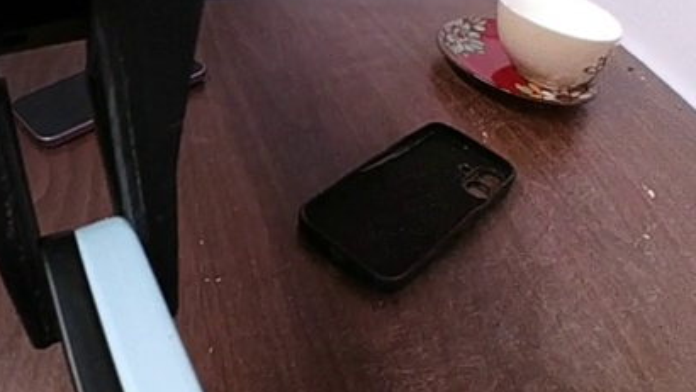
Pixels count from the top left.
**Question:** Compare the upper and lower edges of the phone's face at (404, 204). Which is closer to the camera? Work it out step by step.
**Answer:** Normal (right, down, forward): (0.16, -0.74, -0.65)
Result: lower

